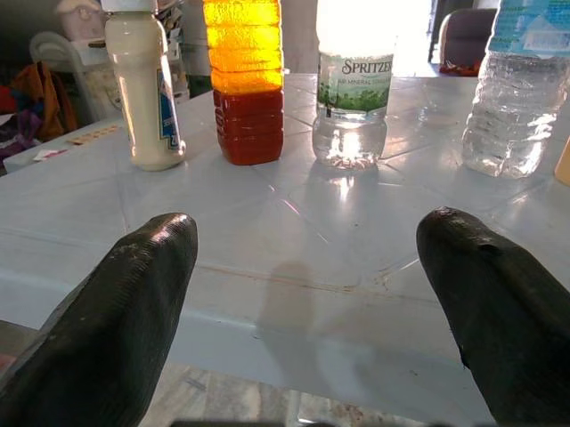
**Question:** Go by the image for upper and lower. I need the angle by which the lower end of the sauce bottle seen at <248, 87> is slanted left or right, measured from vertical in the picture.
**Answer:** right by 2°

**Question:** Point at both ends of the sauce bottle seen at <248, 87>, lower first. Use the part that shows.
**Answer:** <251, 164> and <245, 0>

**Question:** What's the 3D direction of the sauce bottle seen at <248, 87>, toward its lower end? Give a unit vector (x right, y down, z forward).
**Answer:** [-0.01, 0.90, 0.44]

